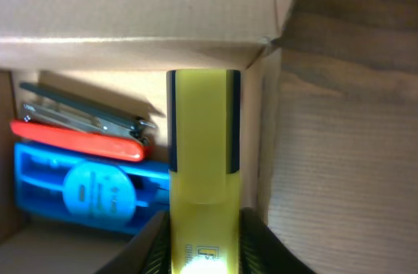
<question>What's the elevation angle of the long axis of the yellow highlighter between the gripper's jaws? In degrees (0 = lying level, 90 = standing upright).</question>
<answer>6 degrees</answer>
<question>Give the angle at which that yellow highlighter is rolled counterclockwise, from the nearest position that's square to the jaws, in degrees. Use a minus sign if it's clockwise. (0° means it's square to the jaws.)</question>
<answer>0</answer>
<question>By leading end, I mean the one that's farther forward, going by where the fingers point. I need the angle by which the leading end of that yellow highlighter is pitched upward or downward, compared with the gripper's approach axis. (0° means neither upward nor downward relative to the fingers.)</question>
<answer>71 degrees up</answer>
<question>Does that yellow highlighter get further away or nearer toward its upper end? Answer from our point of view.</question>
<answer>nearer</answer>
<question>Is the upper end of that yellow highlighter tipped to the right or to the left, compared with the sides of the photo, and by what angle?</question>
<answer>1 degree right</answer>
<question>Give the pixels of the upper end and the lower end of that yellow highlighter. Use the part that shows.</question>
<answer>(207, 69) and (204, 273)</answer>
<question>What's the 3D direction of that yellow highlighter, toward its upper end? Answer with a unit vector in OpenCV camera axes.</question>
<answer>[0.01, -1.00, -0.09]</answer>
